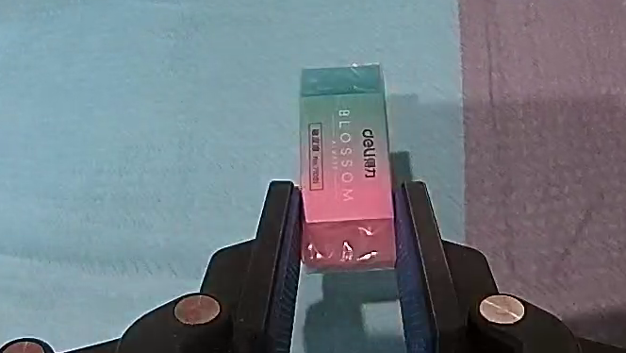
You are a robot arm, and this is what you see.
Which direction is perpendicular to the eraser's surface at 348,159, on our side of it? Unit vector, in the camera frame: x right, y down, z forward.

x=-0.12, y=-0.35, z=-0.93

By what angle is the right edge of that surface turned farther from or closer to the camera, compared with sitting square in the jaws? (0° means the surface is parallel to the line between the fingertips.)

Closer by 4 degrees

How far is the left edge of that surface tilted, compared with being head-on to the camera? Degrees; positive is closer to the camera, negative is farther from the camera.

-4

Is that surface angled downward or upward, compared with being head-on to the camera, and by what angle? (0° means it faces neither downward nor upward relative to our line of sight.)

Up by 22 degrees

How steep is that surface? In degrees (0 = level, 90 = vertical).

4 degrees

